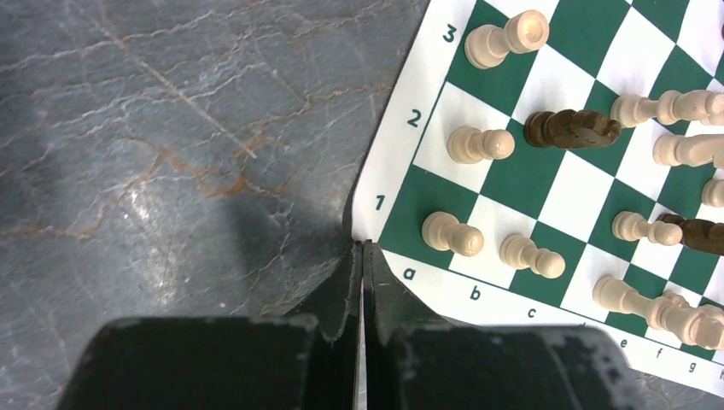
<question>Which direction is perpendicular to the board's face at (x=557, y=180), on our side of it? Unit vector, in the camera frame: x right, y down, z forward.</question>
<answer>[0.30, 0.16, -0.94]</answer>
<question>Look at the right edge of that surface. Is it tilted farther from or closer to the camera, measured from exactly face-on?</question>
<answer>Farther.</answer>
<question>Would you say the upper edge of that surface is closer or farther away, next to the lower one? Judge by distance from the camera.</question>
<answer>Closer.</answer>
